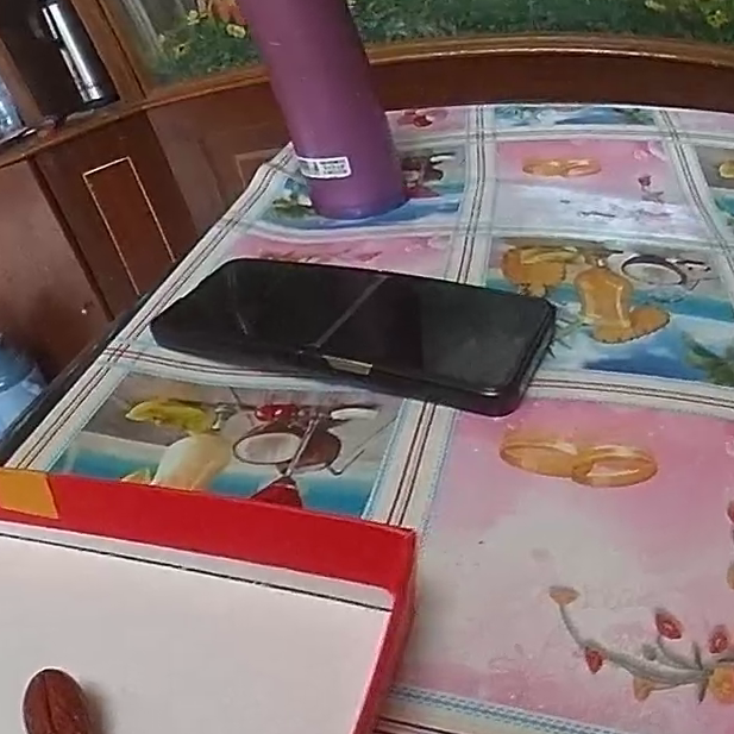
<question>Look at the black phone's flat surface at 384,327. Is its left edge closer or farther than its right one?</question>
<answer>farther</answer>
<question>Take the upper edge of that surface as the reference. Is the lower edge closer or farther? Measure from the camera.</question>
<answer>closer</answer>
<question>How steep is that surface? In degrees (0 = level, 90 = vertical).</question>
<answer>3°</answer>
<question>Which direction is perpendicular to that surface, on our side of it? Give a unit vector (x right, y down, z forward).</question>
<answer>x=-0.12, y=-0.83, z=-0.55</answer>
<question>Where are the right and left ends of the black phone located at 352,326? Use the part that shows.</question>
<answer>552,367 and 148,303</answer>
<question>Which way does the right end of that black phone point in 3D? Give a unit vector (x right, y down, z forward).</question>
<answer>x=0.89, y=0.14, z=-0.42</answer>
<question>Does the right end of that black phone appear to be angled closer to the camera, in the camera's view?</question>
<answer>yes</answer>
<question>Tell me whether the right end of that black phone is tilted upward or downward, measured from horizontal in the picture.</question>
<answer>down</answer>
